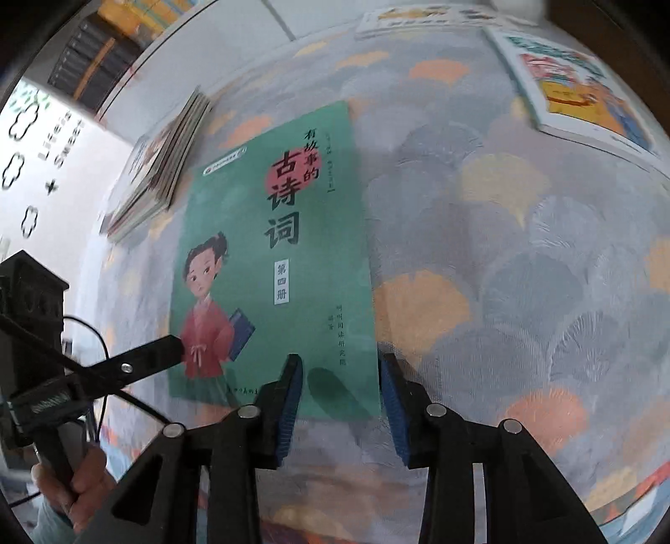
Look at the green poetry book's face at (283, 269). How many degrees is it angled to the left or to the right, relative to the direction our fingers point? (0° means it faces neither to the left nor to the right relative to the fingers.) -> 25° left.
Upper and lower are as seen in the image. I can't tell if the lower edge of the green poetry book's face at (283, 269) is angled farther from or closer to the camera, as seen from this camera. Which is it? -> Closer.
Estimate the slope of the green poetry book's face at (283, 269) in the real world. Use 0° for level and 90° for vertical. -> 1°.
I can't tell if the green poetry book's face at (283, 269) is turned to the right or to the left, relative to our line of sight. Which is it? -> Left.
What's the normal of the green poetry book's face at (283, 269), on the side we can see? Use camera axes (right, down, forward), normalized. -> (-0.38, -0.28, -0.88)
